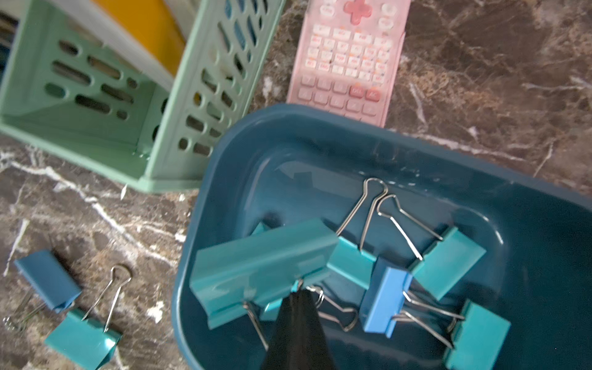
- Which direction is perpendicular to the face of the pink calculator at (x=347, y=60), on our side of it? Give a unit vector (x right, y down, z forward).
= (-0.02, 0.02, -1.00)
